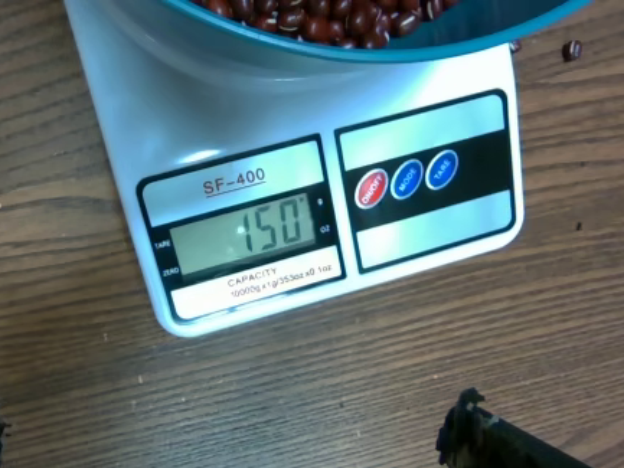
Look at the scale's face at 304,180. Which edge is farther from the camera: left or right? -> The right edge.
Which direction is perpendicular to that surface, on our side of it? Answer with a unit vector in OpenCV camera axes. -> (0.31, 0.16, -0.94)
